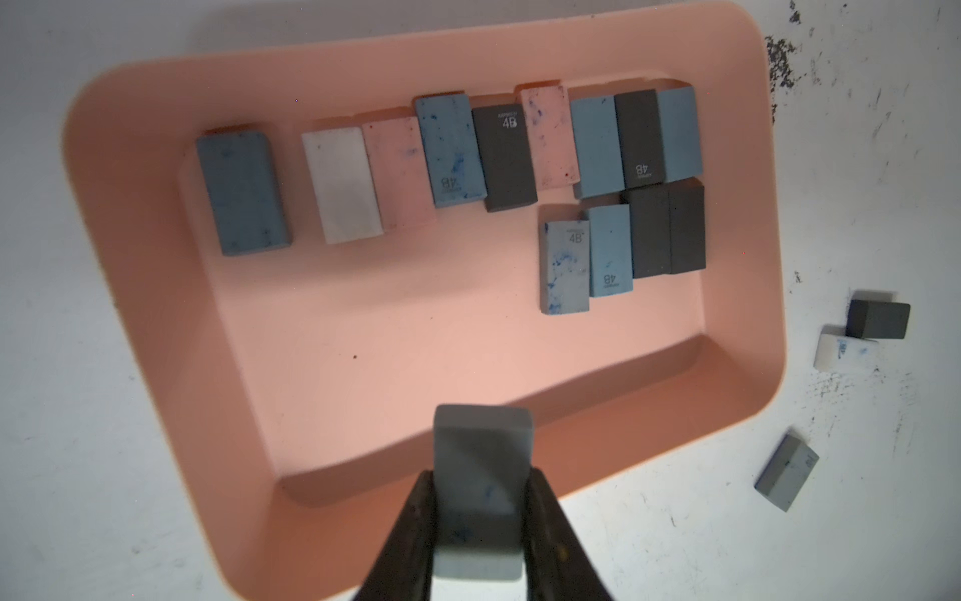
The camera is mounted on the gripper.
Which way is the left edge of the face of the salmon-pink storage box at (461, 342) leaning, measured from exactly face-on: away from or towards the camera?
towards the camera
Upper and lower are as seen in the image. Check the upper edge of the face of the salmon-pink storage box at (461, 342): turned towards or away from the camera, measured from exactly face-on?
towards the camera
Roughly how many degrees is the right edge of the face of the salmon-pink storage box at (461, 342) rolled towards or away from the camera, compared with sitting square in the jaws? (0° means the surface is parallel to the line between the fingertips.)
away from the camera by 14 deg
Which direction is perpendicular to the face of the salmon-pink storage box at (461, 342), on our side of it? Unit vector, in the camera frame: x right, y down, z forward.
(0.24, 0.22, -0.95)
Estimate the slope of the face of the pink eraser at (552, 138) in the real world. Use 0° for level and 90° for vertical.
2 deg
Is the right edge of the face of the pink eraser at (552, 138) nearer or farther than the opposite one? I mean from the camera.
farther
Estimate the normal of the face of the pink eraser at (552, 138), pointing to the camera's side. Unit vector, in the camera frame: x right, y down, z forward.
(0.24, 0.11, -0.96)
